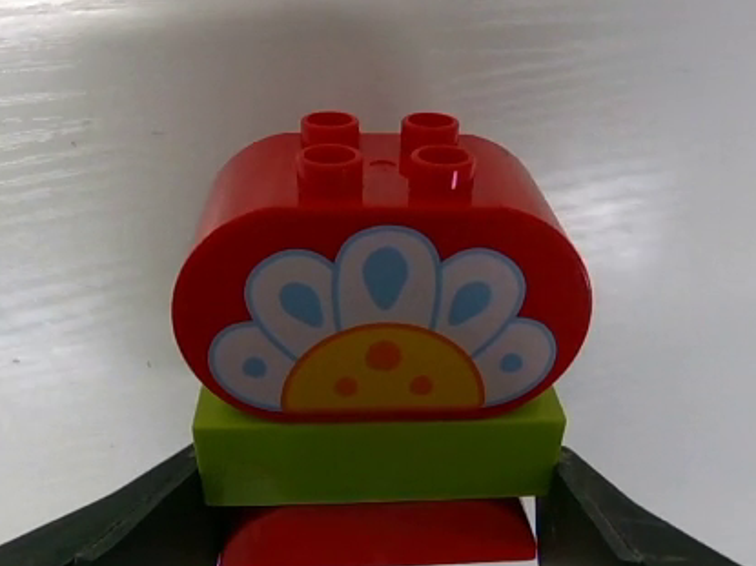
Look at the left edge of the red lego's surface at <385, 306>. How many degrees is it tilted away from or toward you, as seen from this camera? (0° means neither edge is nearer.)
3° toward.
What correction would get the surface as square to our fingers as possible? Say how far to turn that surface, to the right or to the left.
Turn it 4° left.
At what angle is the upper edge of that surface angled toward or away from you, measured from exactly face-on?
31° toward.
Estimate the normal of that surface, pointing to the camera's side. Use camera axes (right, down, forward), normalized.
(0.03, 0.49, -0.87)
